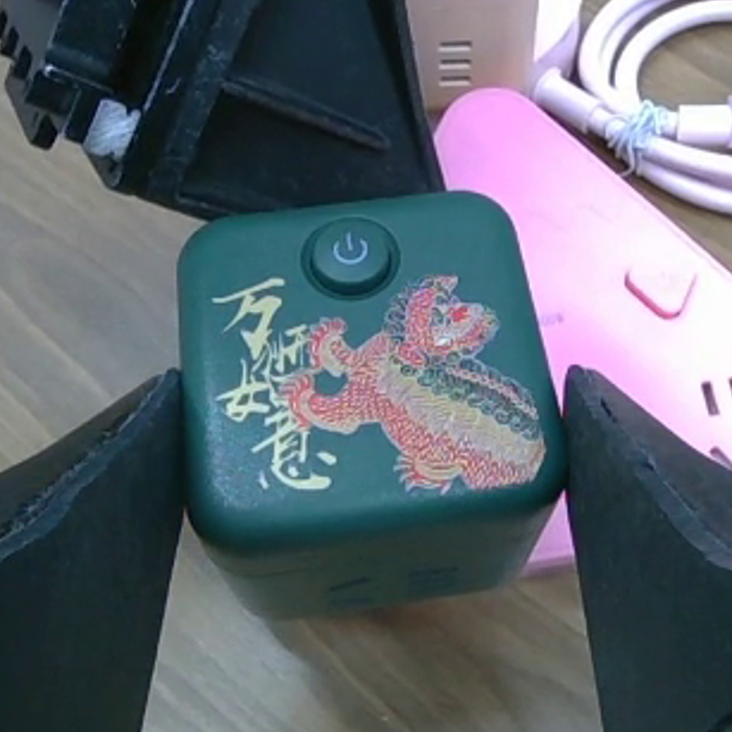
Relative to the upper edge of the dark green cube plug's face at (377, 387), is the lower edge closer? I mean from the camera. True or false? true
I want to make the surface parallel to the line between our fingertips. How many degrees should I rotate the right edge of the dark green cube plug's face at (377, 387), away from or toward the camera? turn it 2° toward the camera
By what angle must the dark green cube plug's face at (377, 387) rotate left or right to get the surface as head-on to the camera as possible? 0°
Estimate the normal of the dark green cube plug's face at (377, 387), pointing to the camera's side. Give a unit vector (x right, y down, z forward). (-0.01, -0.37, -0.93)
